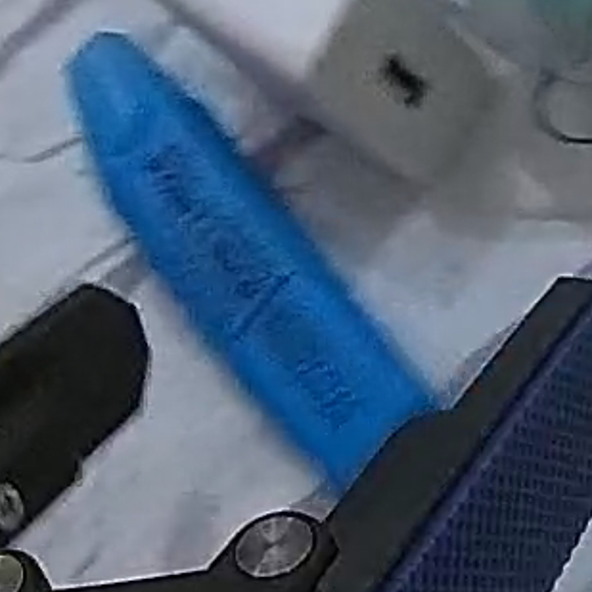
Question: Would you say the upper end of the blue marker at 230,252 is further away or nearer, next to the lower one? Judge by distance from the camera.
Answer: further away

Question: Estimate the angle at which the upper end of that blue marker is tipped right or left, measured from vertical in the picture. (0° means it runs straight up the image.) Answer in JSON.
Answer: {"direction": "left", "degrees": 35}

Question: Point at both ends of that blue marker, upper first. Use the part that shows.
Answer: 94,37 and 387,452

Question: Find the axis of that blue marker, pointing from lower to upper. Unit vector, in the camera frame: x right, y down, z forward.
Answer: x=-0.53, y=-0.63, z=0.56

